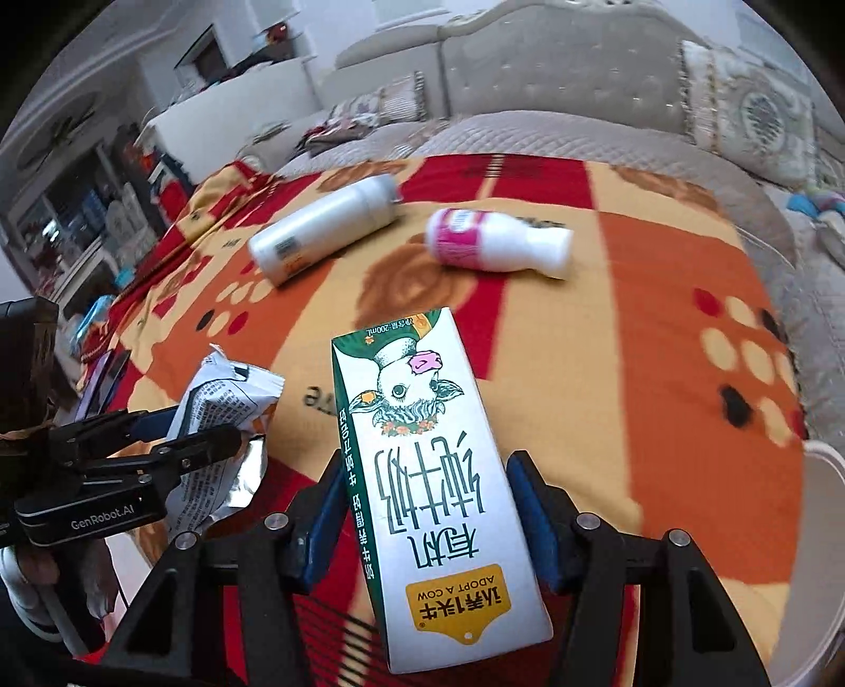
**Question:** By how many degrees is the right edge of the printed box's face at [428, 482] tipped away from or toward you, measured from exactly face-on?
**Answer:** 6° toward me

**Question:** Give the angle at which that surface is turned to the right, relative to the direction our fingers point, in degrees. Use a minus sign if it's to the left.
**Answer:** -9

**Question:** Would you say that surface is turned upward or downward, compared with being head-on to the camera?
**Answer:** Upward

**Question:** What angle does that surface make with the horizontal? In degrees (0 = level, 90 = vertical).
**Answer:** 10°

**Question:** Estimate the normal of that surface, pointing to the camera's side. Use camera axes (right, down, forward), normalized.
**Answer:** x=-0.11, y=-0.56, z=-0.82

